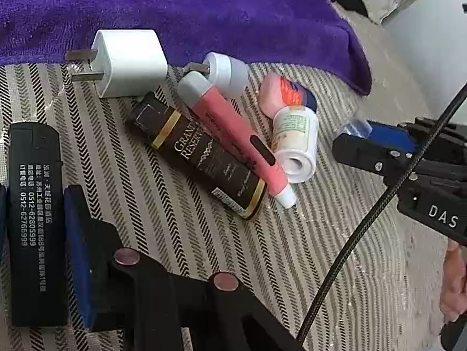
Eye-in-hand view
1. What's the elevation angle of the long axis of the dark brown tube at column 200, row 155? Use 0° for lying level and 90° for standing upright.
0°
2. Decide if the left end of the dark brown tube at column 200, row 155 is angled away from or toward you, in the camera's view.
toward me
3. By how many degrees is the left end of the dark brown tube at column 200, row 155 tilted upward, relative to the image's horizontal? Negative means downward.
39
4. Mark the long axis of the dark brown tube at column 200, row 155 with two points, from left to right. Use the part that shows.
column 136, row 105 and column 261, row 207
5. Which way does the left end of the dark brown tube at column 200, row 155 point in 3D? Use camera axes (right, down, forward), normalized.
[-0.75, -0.60, -0.29]
